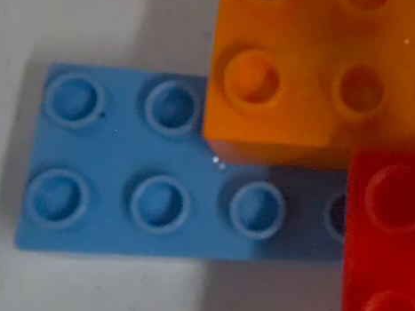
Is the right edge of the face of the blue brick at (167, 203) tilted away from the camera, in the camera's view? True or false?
False.
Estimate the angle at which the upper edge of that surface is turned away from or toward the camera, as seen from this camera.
Away by 4 degrees.
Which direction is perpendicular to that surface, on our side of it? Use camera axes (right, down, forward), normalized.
x=-0.23, y=-0.13, z=-0.96
